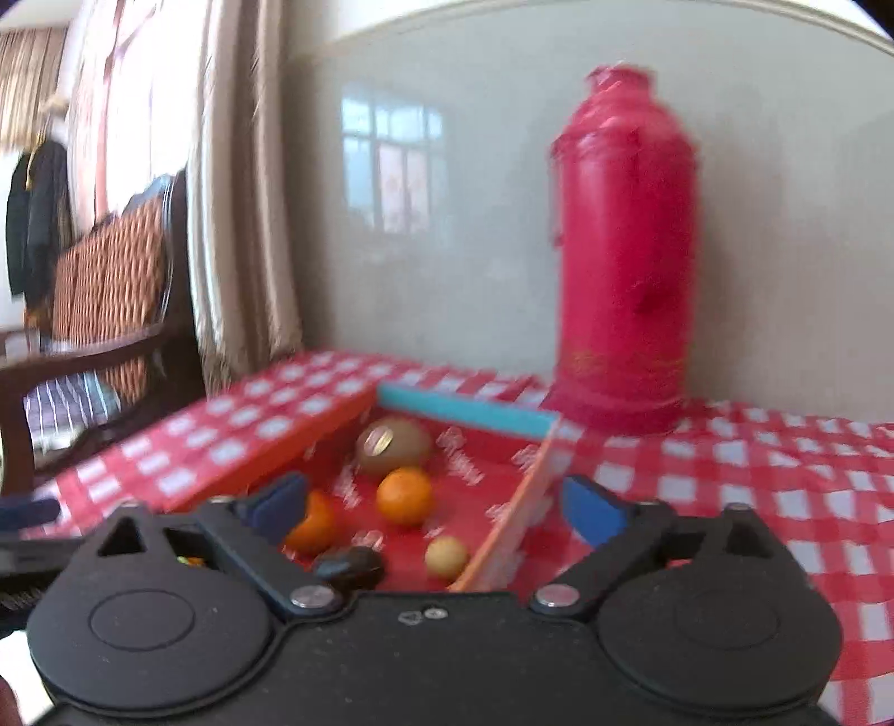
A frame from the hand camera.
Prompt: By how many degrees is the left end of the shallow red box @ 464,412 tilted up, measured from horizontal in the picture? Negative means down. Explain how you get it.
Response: Ends: left 376,393; right 552,430
Result: 12

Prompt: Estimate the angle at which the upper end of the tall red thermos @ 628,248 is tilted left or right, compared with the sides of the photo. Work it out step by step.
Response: Ends: upper 606,64; lower 622,435
Result: left by 2°

